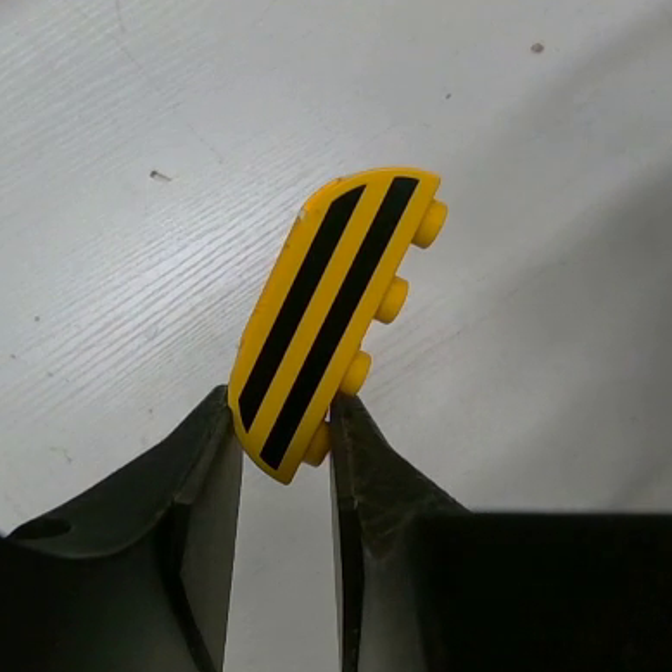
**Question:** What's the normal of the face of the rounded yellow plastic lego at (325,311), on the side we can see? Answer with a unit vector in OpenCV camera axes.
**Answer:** x=0.05, y=0.21, z=-0.98

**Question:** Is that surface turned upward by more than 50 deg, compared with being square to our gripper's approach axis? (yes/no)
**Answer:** No

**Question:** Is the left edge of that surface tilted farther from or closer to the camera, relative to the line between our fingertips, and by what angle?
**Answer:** 1 deg closer

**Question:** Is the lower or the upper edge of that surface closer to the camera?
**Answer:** Upper

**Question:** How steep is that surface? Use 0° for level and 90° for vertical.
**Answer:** 17 deg

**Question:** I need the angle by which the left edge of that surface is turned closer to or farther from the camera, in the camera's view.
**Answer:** 2 deg closer

